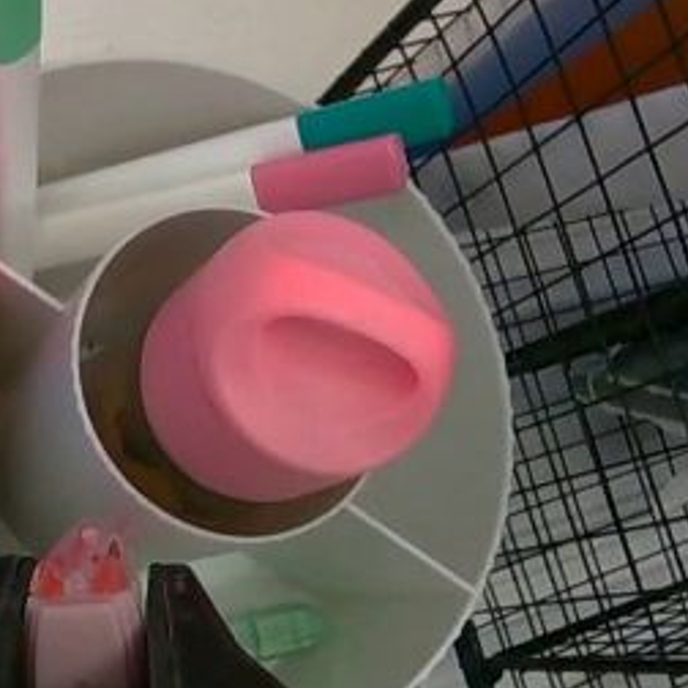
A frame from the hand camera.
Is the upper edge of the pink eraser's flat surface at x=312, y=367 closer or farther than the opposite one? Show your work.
Normal (right, down, forward): [0.23, 0.21, -0.95]
Result: closer
